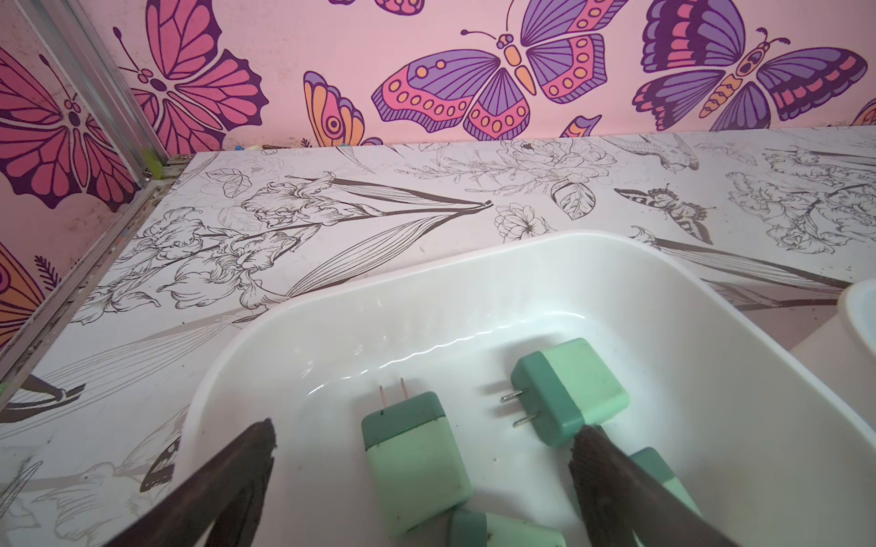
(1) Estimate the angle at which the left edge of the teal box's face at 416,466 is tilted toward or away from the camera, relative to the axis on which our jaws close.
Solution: 0 degrees.
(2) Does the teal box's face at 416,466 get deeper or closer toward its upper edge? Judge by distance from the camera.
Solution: Deeper.
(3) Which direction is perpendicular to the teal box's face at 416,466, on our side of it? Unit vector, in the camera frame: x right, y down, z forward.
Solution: (0.04, -0.63, -0.78)
